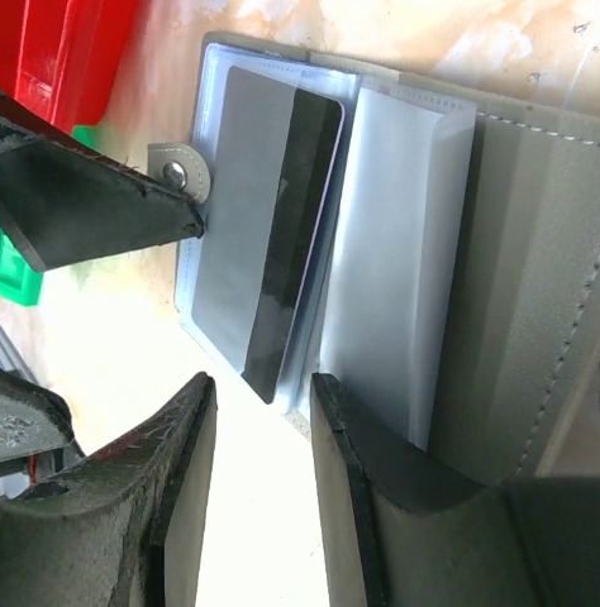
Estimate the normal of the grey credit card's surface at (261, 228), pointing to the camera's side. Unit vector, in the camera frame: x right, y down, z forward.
x=-0.77, y=0.11, z=-0.63

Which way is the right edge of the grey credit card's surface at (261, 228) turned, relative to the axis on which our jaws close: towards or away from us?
towards

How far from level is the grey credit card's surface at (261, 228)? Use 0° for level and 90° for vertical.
2°

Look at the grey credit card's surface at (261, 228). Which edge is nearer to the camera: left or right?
right

